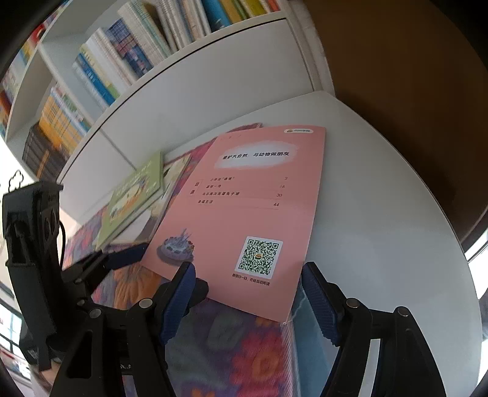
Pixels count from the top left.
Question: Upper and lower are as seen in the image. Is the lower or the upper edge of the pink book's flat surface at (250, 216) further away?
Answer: upper

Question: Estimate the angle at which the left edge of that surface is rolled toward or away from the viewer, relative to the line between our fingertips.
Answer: 21° away

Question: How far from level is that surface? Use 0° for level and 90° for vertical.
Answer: 0°

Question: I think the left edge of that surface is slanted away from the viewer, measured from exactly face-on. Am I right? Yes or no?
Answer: yes

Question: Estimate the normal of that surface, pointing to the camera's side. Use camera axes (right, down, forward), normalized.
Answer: (-0.35, -0.63, -0.69)

